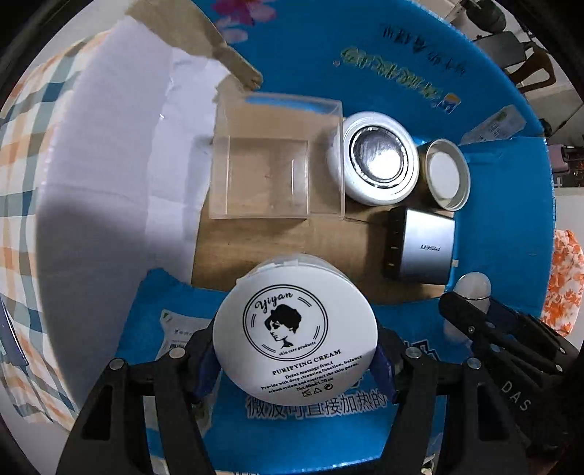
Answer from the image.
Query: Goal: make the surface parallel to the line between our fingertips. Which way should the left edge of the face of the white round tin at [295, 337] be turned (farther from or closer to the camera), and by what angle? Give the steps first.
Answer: Normal (right, down, forward): [0.04, 0.00, -1.00]
Line between the fingertips: [1.00, 0.01, 0.01]
Result: turn it 2° farther from the camera
